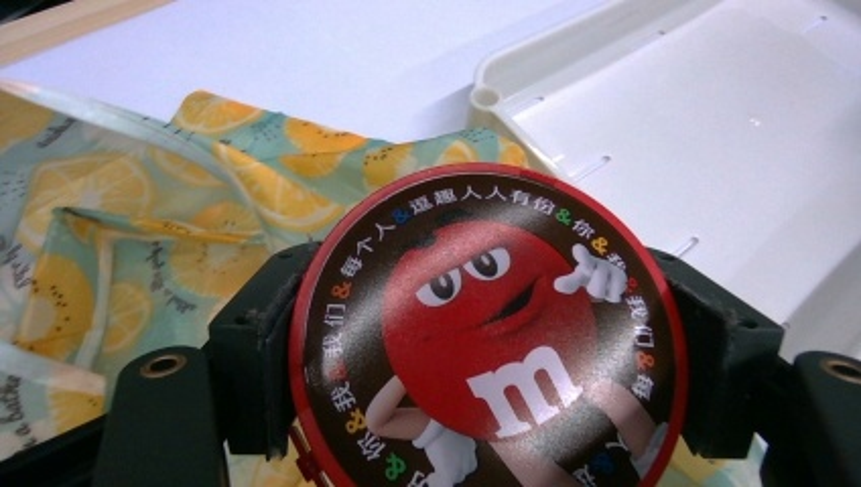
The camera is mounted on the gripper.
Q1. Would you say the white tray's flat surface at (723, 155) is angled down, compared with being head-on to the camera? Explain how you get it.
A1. Normal (right, down, forward): x=0.05, y=-0.45, z=-0.89
Result: no

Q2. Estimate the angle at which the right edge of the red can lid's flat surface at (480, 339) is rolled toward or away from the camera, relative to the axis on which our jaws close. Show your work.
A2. Normal (right, down, forward): x=0.06, y=-0.29, z=-0.96
Line between the fingertips: x=1.00, y=0.00, z=0.00
Result: away by 3 degrees

